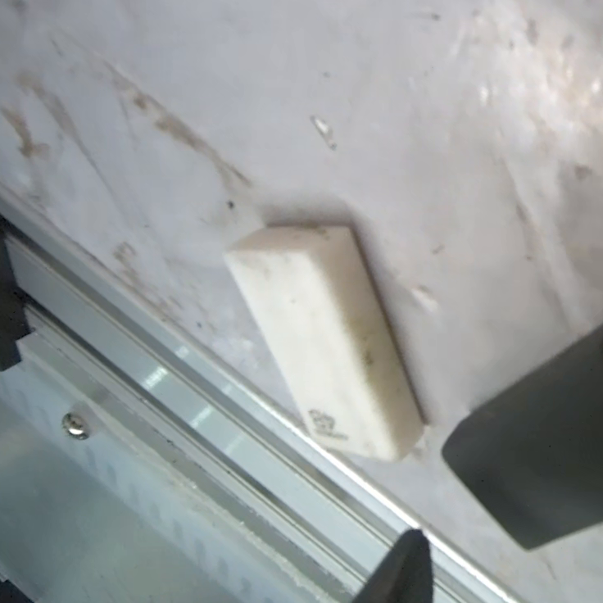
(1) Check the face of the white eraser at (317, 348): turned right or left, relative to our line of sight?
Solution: left
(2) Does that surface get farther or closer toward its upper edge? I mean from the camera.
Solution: closer
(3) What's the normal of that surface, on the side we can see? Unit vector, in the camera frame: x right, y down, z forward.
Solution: x=-0.68, y=0.52, z=-0.52
